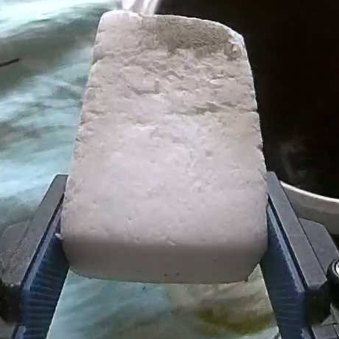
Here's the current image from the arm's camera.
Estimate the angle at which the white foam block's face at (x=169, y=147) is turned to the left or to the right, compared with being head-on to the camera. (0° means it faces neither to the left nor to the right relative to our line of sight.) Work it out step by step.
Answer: Normal (right, down, forward): x=0.11, y=-0.51, z=-0.85
Result: right by 7 degrees
